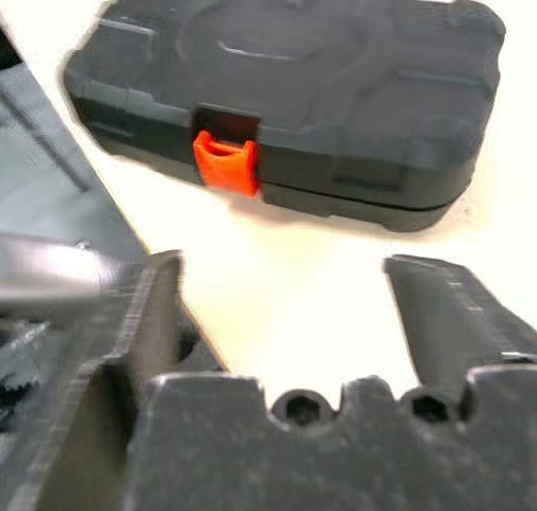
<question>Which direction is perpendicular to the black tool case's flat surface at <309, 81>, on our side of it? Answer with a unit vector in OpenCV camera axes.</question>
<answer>x=-0.08, y=-0.44, z=-0.89</answer>
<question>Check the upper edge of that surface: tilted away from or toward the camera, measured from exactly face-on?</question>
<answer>Away.</answer>
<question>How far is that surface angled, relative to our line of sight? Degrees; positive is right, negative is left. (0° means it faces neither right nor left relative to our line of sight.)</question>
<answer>-1</answer>
